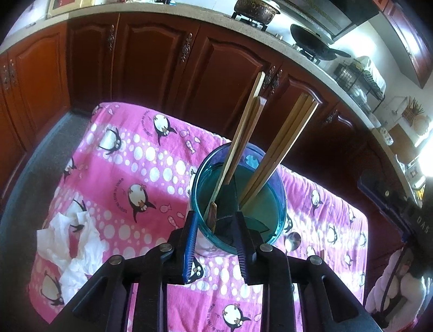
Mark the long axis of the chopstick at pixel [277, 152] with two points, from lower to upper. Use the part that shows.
[239, 207] and [310, 95]
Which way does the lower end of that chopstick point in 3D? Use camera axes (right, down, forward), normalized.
[-0.44, 0.81, 0.40]
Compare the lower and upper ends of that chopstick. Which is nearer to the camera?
the upper end
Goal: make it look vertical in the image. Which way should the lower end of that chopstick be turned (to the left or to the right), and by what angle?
turn it 33° to the right
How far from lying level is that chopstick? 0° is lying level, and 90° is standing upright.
65°
